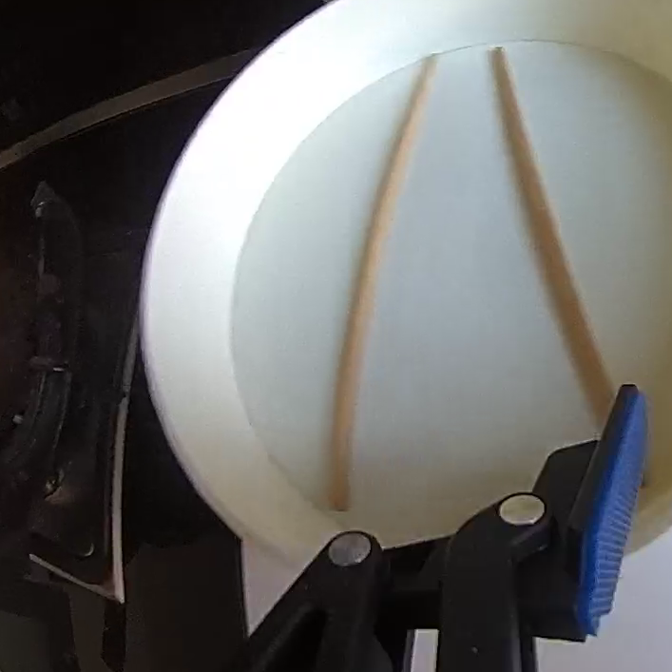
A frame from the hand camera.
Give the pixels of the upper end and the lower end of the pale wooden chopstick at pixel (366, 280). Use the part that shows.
(434, 57) and (335, 510)
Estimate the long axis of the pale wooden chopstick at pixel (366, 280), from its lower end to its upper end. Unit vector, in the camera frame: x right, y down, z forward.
(0.21, -0.93, 0.29)
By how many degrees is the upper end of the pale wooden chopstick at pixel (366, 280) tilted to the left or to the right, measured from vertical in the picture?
12° right.
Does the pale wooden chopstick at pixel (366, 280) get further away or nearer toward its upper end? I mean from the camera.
Further away.
